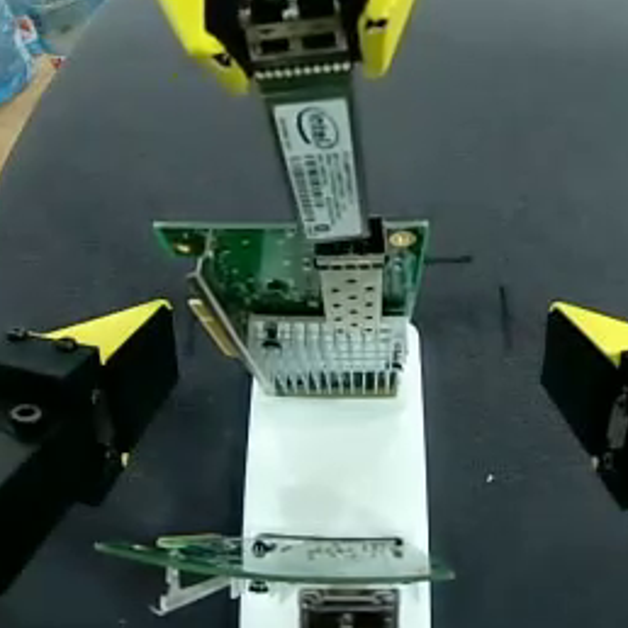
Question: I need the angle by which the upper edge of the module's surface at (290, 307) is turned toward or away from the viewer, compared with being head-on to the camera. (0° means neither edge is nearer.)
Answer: 62° toward

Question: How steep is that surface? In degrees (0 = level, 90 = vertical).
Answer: 85°

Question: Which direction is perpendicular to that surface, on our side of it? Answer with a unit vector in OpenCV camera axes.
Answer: [-0.02, 0.89, -0.46]

